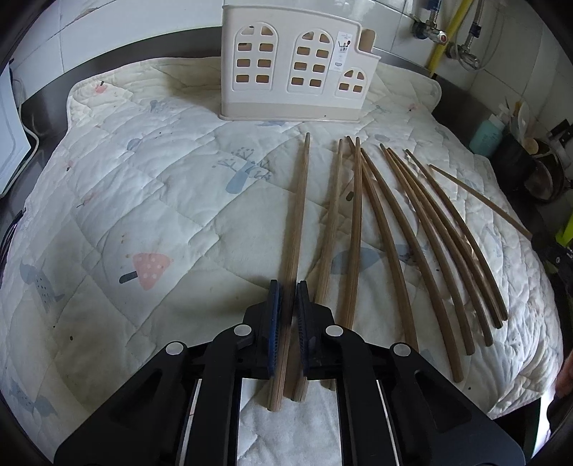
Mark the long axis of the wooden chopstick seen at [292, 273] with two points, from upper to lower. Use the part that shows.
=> [307, 132] and [274, 411]
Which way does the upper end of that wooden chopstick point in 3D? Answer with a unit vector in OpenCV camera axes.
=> (0.12, -0.81, 0.58)
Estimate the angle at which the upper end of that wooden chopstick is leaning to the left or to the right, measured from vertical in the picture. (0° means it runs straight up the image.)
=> 7° right
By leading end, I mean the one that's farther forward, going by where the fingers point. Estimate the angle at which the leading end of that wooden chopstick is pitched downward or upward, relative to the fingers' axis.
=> 39° up
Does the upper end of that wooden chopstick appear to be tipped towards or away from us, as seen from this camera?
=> away
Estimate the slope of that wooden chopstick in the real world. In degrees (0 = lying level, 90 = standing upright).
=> 0°
